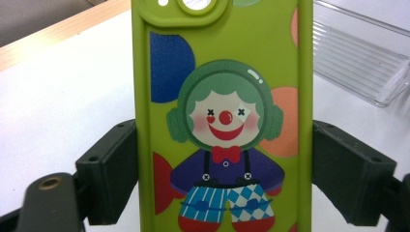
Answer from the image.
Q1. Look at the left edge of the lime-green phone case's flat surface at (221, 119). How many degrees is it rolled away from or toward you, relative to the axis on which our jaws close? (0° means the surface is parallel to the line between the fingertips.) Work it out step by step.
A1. Normal (right, down, forward): (0.01, 0.07, -1.00)
Line between the fingertips: (1.00, 0.00, 0.00)
Result: toward me by 1 deg

